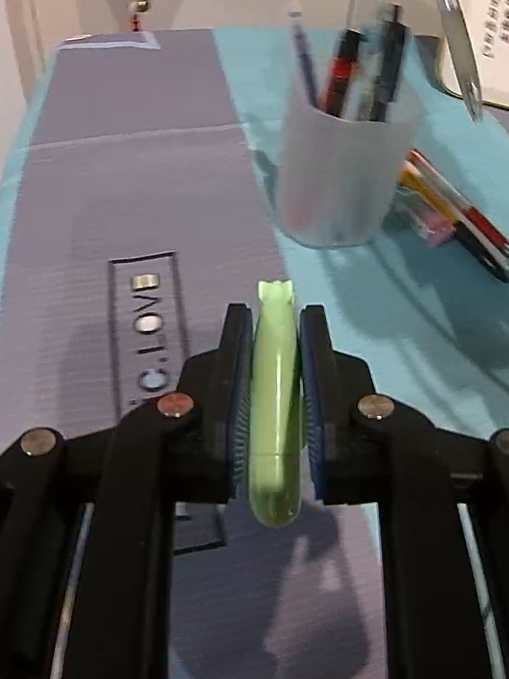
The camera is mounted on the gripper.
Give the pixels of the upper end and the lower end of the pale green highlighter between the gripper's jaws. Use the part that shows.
(x=276, y=281) and (x=274, y=526)

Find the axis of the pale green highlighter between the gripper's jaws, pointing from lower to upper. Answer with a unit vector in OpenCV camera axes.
x=0.04, y=-0.91, z=0.41

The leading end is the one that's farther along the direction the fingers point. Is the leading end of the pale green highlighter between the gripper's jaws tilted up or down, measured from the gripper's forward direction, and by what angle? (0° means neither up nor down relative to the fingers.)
33 deg up

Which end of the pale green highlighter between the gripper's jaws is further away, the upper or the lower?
the upper end

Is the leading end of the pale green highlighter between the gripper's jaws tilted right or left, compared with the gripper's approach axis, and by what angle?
1 deg right

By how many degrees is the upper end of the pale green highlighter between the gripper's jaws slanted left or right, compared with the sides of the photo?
1 deg right

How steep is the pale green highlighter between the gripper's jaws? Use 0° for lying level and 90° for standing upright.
3 deg

